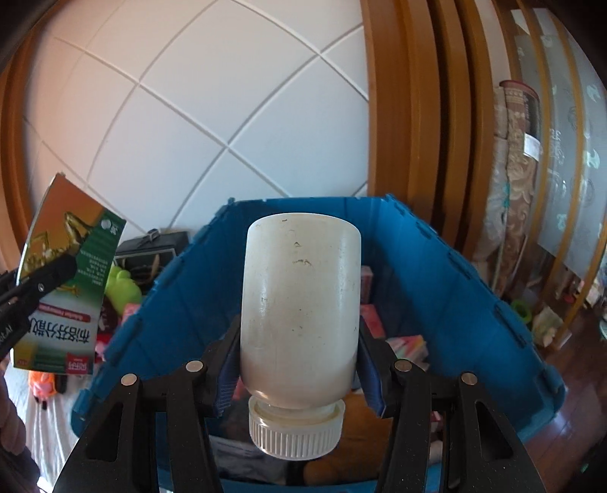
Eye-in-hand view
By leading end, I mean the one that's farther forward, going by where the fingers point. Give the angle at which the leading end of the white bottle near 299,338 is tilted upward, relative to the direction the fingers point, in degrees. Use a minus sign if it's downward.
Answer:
67
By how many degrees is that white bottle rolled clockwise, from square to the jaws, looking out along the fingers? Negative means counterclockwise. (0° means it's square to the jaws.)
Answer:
4
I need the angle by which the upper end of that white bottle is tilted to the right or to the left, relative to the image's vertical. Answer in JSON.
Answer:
{"direction": "right", "degrees": 4}
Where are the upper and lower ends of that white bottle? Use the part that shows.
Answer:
307,212 and 290,461
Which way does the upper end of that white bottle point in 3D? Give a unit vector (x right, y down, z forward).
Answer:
(0.06, -0.98, 0.20)
